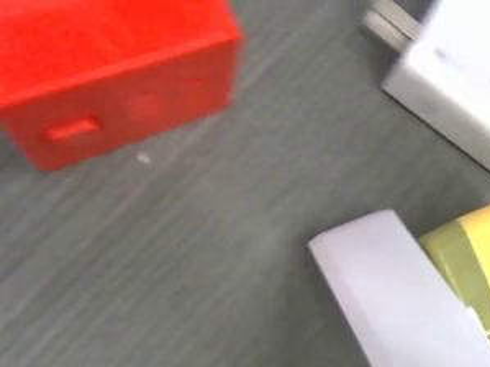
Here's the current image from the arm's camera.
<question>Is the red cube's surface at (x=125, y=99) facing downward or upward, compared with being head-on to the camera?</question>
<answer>down</answer>
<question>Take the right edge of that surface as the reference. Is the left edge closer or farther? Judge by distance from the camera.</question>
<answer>closer</answer>
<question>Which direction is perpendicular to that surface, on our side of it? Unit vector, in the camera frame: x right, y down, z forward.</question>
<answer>x=0.45, y=0.88, z=-0.16</answer>
